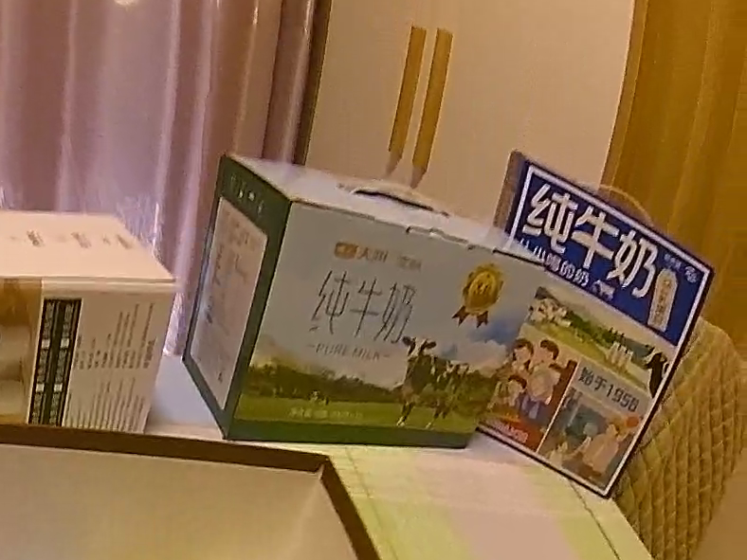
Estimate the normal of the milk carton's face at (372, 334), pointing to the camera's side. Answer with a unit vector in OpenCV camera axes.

[0.51, 0.41, -0.75]

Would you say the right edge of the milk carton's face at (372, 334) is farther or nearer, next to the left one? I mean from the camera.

Farther.

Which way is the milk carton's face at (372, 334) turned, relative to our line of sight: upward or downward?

Downward.

